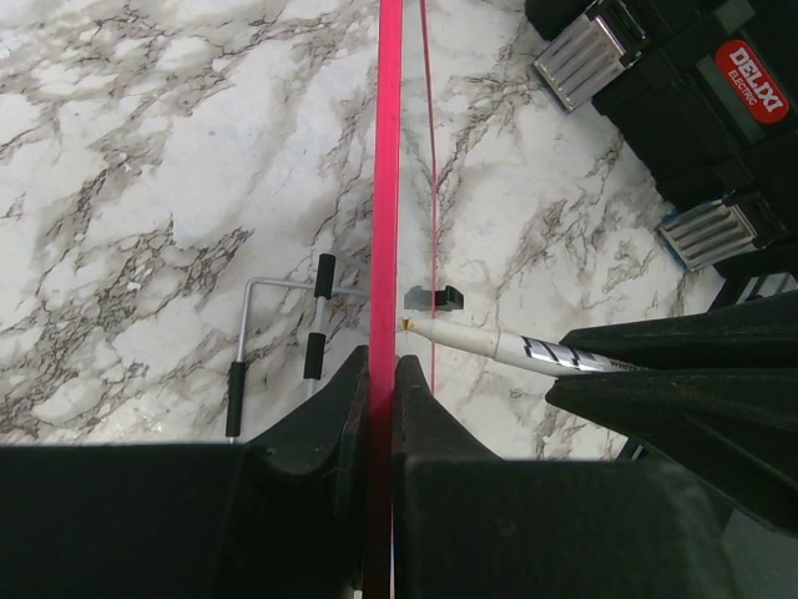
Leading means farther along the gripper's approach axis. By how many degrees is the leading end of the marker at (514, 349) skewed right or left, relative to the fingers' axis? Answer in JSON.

{"direction": "left", "degrees": 74}

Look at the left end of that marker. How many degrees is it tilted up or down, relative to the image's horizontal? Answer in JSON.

{"direction": "up", "degrees": 12}

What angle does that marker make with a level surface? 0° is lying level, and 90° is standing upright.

29 degrees.

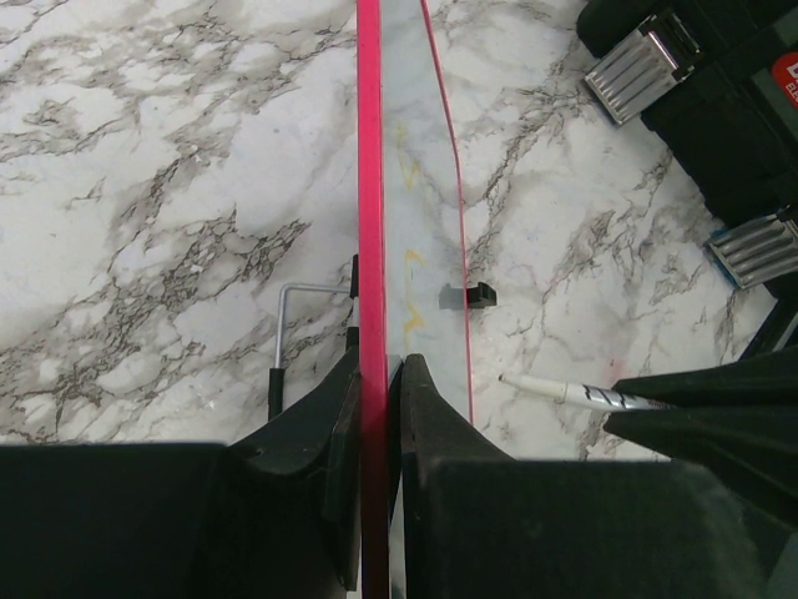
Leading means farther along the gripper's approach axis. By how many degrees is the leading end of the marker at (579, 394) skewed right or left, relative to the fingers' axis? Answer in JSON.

{"direction": "left", "degrees": 72}

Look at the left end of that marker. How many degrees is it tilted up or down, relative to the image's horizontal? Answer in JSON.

{"direction": "up", "degrees": 10}

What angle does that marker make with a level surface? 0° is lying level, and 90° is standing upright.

34 degrees.

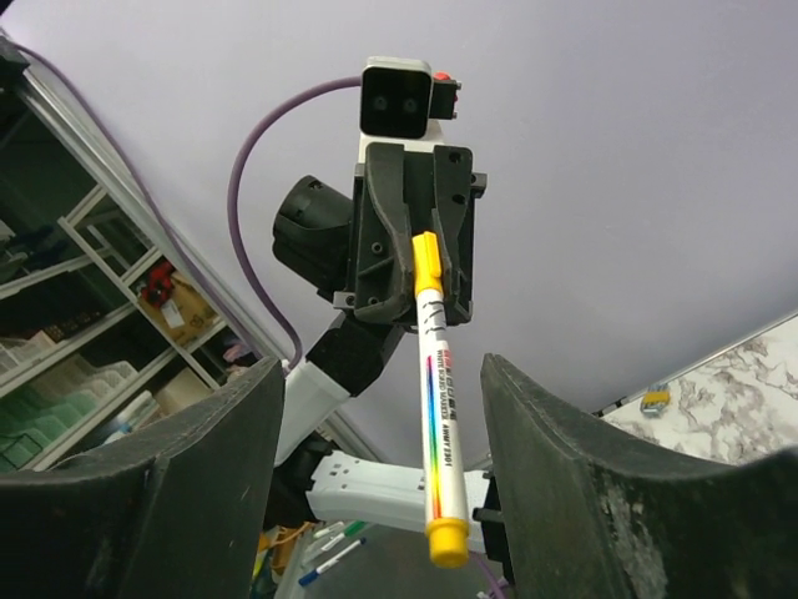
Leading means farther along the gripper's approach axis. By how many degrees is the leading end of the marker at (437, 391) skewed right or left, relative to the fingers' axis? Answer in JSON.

{"direction": "none", "degrees": 0}

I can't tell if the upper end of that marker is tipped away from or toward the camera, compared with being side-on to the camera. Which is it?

Away.

